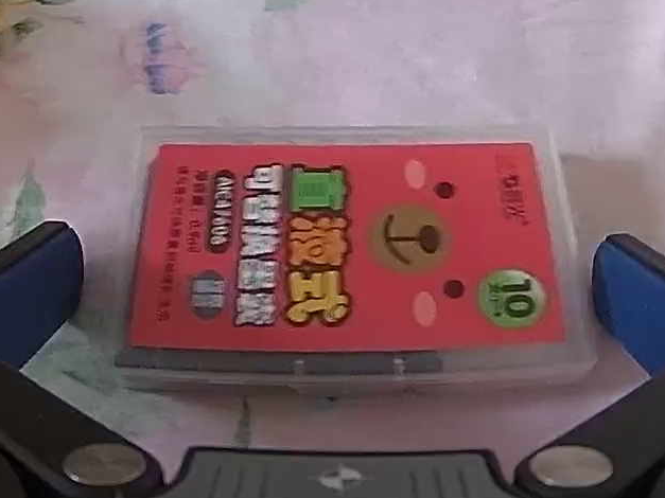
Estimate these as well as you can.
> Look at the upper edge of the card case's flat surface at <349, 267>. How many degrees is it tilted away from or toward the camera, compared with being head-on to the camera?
away from the camera by 23 degrees
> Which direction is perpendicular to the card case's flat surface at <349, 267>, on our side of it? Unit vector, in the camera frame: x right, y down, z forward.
(-0.01, -0.41, -0.91)
